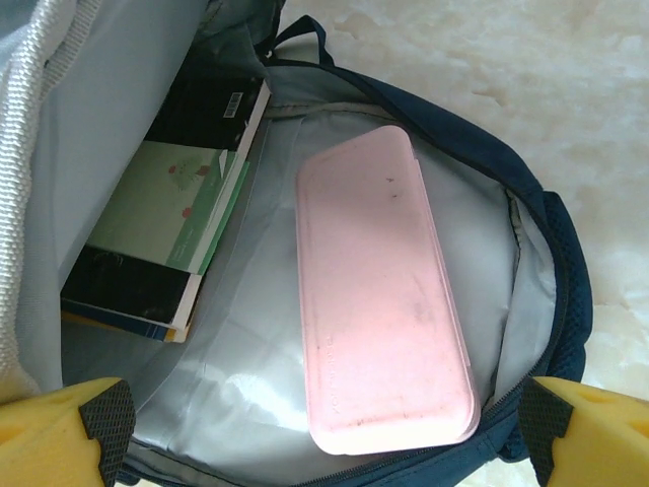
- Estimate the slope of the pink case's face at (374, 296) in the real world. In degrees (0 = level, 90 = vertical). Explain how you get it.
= Normal (right, down, forward): [-0.34, -0.39, -0.86]
Up: [-0.31, -0.30, -0.90]
Result: 6°
